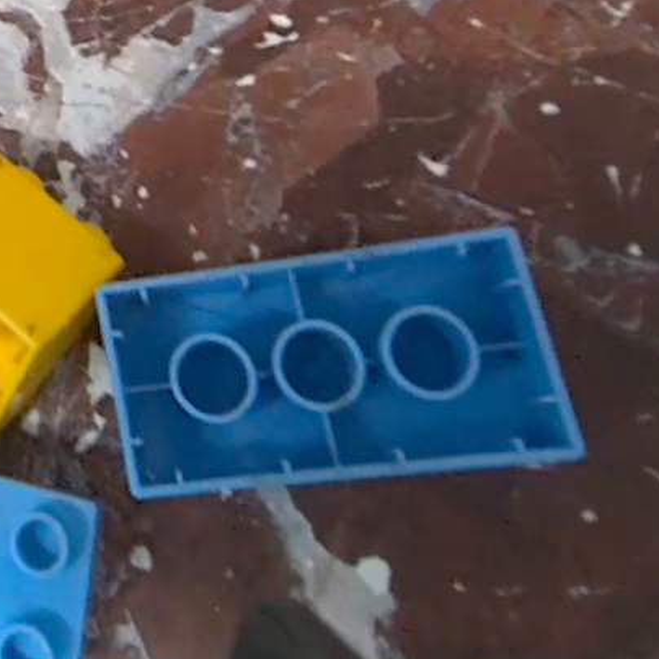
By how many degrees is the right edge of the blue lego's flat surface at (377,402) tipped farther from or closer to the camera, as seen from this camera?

4 degrees farther

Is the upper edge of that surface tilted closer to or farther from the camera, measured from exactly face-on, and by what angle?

4 degrees farther

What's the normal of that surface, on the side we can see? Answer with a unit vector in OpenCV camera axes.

[0.04, -0.12, -0.99]

